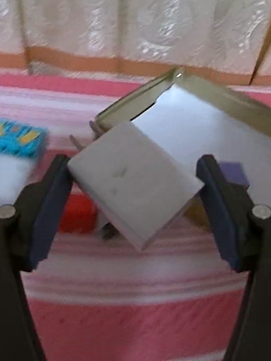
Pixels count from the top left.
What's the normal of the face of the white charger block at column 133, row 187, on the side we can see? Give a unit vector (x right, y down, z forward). x=-0.06, y=-0.41, z=-0.91
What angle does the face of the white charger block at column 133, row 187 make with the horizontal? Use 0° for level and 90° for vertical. 20°
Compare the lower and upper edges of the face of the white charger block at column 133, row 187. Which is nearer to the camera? the lower edge
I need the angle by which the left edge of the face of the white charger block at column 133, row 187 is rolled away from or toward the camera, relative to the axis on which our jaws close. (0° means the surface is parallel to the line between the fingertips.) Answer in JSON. {"direction": "away", "degrees": 4}
